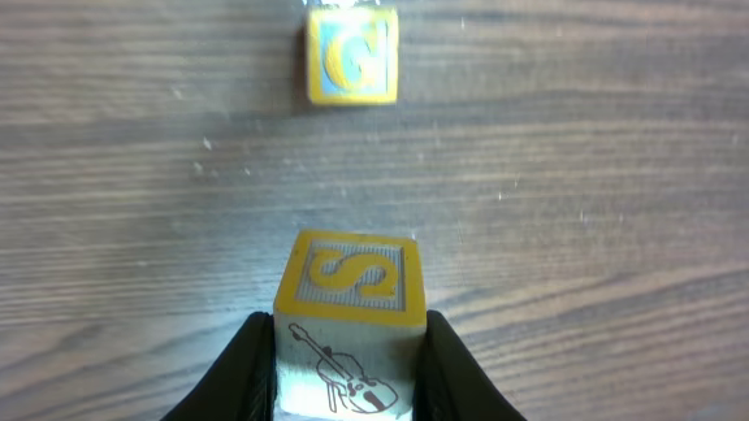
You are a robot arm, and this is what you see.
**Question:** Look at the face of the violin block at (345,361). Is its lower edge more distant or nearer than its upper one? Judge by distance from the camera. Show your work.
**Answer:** Normal (right, down, forward): (0.01, 0.42, -0.91)
Result: More distant.

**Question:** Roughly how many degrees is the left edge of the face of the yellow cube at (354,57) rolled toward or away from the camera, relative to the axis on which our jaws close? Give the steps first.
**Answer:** Normal (right, down, forward): (0.18, 0.33, -0.93)
Line between the fingertips: (1.00, 0.01, 0.09)
Result: Toward the camera by 5 degrees.

